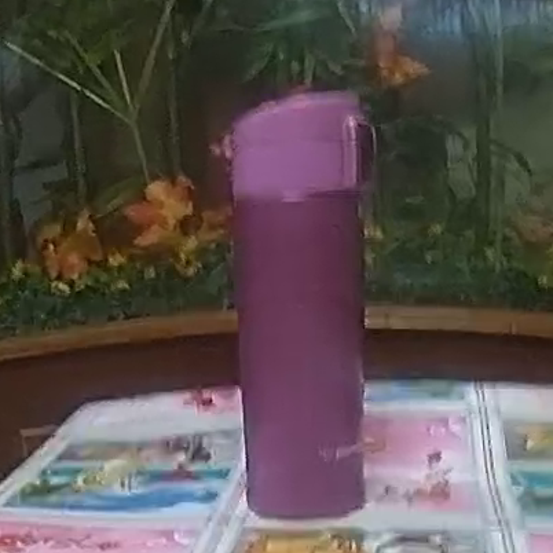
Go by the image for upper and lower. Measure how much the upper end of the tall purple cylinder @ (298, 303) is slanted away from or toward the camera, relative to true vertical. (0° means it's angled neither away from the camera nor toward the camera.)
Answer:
Toward the camera by 2 degrees.
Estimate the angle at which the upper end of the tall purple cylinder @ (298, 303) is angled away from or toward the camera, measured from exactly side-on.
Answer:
Toward the camera by 9 degrees.
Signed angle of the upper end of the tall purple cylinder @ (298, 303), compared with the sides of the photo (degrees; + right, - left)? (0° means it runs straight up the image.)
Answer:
-1
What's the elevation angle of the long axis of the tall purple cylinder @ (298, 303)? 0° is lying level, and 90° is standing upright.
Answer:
88 degrees.
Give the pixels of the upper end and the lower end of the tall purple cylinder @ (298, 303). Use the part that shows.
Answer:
(295, 93) and (302, 519)
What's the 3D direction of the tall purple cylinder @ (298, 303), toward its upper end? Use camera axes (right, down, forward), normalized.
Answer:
(-0.03, -0.99, -0.12)
